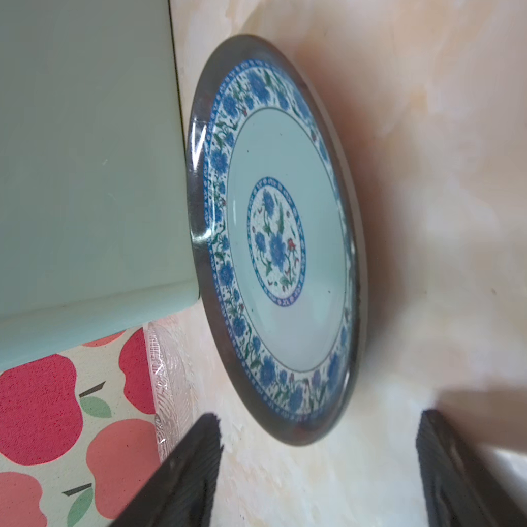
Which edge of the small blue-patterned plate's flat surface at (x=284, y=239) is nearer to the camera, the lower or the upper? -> upper
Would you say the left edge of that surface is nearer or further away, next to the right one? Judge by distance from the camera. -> further away
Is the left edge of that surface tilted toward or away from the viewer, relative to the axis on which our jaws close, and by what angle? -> away by 54°
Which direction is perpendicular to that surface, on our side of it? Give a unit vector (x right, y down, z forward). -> [-0.88, 0.20, -0.42]
